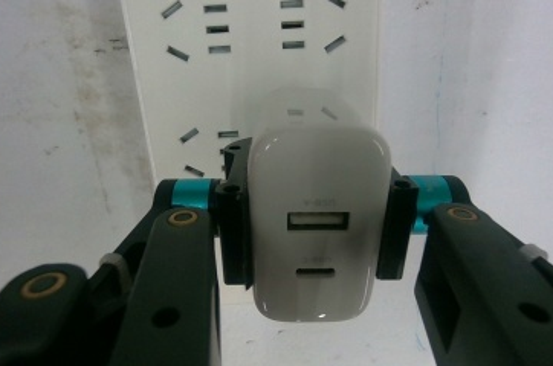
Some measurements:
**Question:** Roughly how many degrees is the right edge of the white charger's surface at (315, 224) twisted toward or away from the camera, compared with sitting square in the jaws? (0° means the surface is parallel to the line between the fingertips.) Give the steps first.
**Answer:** Normal (right, down, forward): (0.01, 0.39, -0.92)
Line between the fingertips: (1.00, 0.01, 0.01)
Result: 0°.

